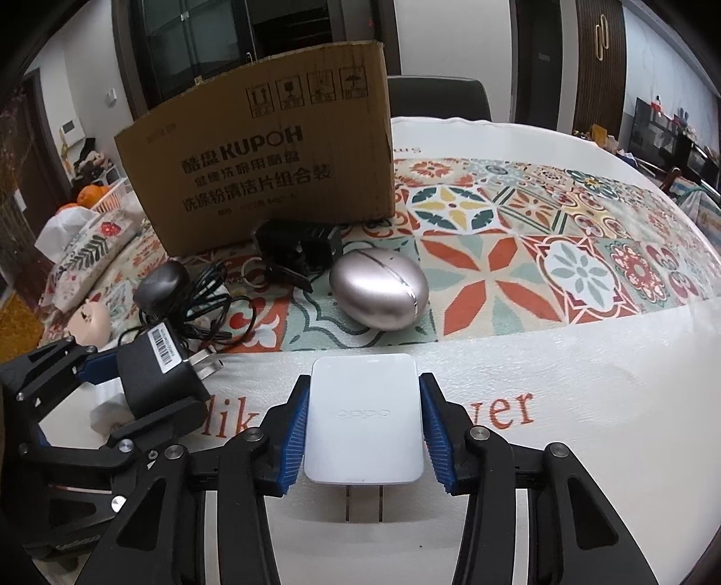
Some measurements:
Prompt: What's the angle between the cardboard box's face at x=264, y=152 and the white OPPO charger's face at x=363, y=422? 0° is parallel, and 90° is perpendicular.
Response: 90°

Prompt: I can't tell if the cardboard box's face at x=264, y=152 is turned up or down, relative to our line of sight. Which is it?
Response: down

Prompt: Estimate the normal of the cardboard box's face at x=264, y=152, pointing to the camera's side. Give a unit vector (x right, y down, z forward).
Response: (0.04, 0.73, -0.68)

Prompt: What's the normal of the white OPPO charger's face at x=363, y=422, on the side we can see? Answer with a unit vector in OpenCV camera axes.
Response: (-0.12, -0.68, -0.72)

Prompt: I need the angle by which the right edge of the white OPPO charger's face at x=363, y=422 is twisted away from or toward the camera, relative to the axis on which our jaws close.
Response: toward by 7°

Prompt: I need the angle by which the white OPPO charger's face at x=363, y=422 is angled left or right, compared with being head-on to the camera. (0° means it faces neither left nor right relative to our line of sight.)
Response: left by 7°

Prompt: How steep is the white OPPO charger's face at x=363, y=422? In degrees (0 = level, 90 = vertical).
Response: 1°

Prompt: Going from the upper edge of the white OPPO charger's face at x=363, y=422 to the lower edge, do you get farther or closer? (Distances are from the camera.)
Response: closer

